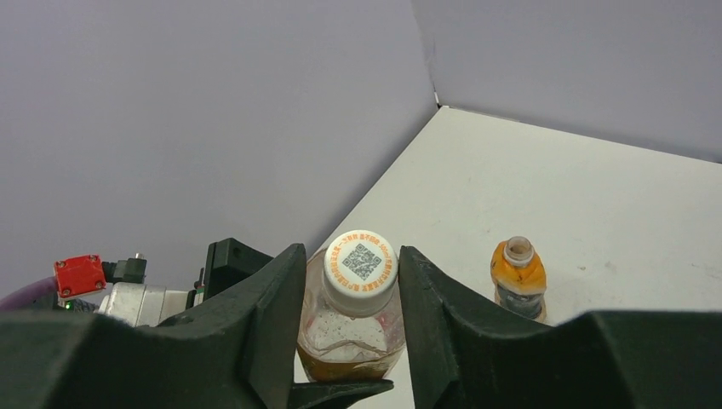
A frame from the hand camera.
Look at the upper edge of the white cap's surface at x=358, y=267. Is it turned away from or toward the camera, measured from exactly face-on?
Away from the camera.
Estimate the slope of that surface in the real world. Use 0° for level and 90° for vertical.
25°.
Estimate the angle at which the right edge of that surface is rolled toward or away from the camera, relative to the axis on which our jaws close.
1° toward the camera.
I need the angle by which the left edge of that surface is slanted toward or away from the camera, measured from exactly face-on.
0°.
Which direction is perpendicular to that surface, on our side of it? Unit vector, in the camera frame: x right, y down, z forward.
(0.00, -0.43, -0.90)
